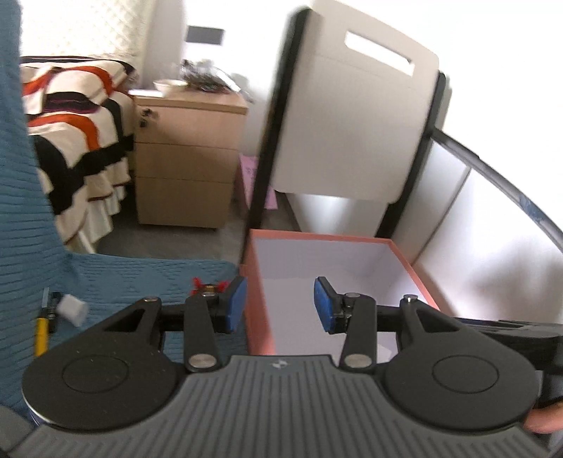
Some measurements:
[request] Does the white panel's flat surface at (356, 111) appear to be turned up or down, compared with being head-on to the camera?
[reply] Down
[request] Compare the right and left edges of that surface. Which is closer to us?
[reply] The left edge
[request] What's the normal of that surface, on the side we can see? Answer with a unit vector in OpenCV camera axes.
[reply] x=0.25, y=0.55, z=-0.80
